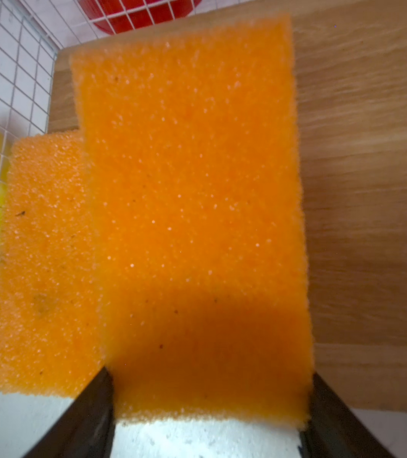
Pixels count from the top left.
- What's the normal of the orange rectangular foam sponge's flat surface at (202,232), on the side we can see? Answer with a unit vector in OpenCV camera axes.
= [-0.14, 0.05, -0.99]
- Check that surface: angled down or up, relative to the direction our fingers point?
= up
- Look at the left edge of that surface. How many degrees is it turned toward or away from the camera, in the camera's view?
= 8° away
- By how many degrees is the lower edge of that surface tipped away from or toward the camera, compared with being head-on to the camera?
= 4° away
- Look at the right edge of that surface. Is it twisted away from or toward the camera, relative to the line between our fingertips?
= toward
